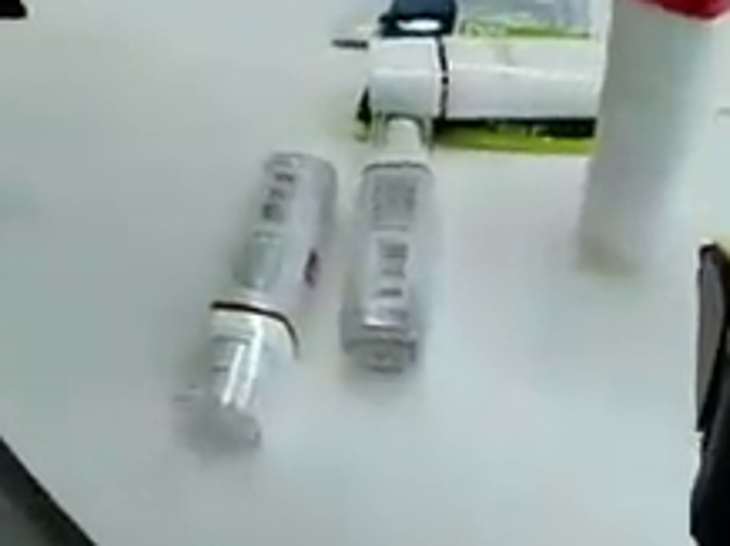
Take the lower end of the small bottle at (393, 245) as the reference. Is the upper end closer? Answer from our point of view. no
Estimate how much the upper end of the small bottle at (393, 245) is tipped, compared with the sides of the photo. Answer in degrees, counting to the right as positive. 5
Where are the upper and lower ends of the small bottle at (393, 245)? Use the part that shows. (402, 118) and (382, 370)
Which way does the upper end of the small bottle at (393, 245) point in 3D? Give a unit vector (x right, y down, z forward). [0.09, -0.81, 0.58]
